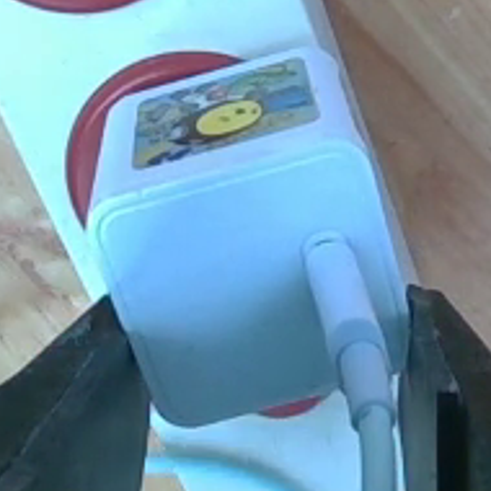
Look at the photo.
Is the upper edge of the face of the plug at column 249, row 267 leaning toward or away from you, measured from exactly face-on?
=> Toward
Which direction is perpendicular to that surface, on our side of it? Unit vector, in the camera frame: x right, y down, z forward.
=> [0.09, 0.43, -0.90]
